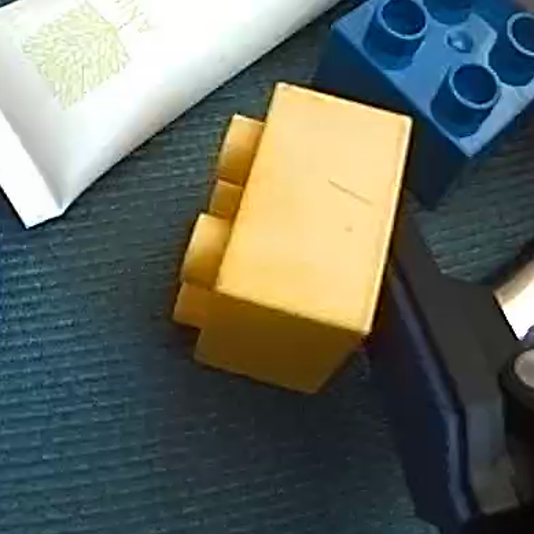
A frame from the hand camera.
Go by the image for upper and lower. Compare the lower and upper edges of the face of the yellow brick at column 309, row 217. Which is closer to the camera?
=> the lower edge
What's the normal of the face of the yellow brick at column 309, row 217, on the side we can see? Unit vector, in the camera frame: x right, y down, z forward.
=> (0.12, -0.36, -0.93)
